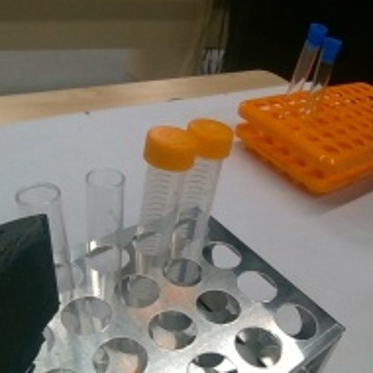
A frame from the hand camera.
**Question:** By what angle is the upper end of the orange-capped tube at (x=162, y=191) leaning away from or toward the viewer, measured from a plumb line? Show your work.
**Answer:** Ends: upper (x=173, y=127); lower (x=150, y=255)
Axis, lower to upper (right, down, forward): x=0.18, y=-0.82, z=-0.55
Up: x=0.16, y=-0.82, z=-0.55
Result: 0 deg

